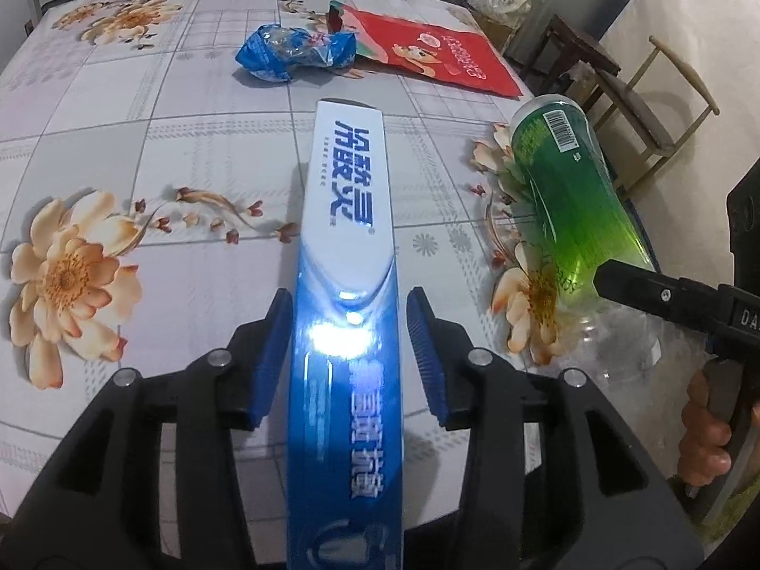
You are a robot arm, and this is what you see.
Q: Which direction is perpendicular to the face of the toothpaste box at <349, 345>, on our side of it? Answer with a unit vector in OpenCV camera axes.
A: [0.23, -0.42, -0.88]
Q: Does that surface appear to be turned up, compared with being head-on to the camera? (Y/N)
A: Y
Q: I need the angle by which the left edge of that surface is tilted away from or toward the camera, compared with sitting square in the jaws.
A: toward the camera by 8 degrees
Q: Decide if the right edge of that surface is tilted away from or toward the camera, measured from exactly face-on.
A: away from the camera
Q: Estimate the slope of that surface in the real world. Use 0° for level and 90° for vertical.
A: 5 degrees
